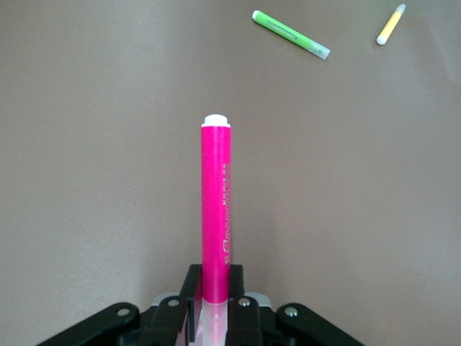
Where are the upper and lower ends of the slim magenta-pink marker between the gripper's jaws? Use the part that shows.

214,114 and 217,303

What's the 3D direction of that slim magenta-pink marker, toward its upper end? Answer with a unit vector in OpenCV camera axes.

x=-0.01, y=-1.00, z=-0.09

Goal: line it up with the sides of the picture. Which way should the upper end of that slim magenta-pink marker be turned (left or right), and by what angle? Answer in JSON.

{"turn": "right", "degrees": 1}

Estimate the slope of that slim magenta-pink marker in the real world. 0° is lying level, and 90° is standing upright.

29°

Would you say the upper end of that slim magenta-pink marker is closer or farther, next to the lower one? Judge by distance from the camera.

closer

